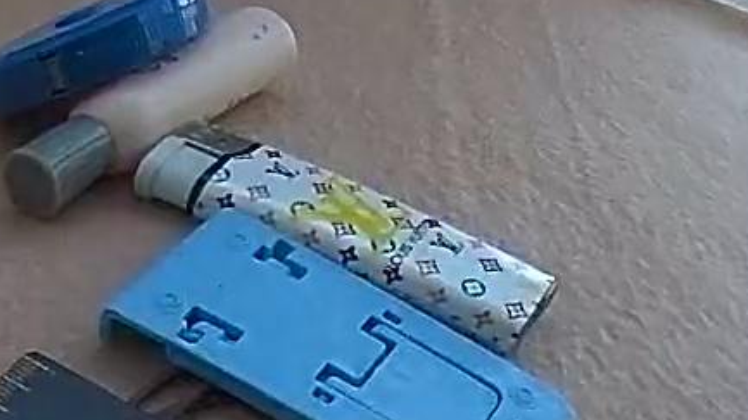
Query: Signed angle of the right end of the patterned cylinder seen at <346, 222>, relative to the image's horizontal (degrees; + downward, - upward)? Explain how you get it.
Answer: Ends: right <537, 318>; left <152, 139>
Result: 25
